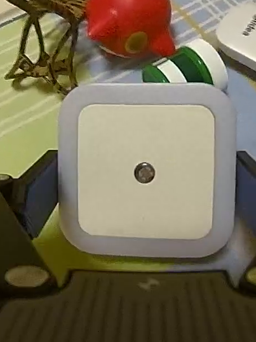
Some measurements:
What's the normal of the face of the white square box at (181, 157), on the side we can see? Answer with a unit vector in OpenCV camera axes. x=-0.14, y=0.12, z=-0.98
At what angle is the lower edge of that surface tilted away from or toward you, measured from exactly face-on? 5° away
